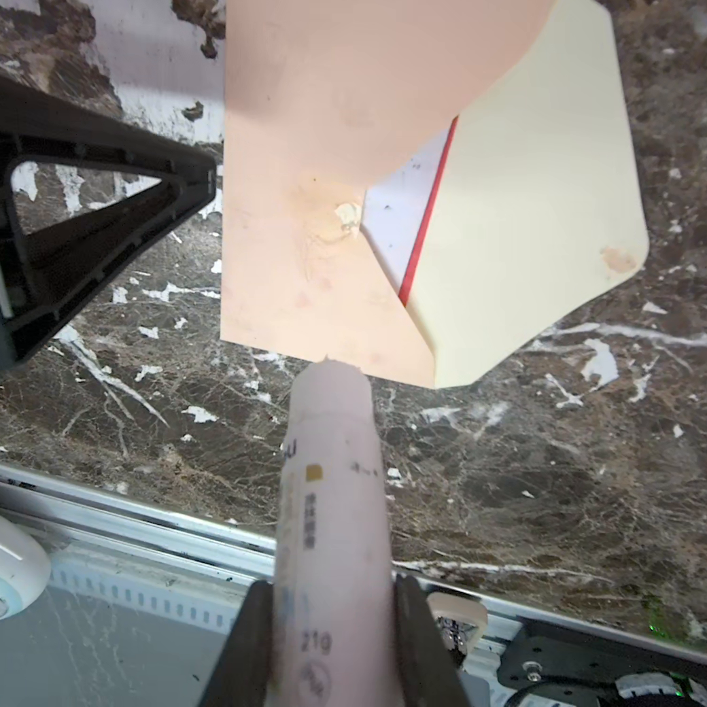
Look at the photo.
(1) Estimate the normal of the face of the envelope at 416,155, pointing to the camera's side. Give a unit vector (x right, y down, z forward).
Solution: (-0.09, 0.59, -0.80)
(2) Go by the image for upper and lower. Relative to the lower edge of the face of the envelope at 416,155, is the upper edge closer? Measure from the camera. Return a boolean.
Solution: True
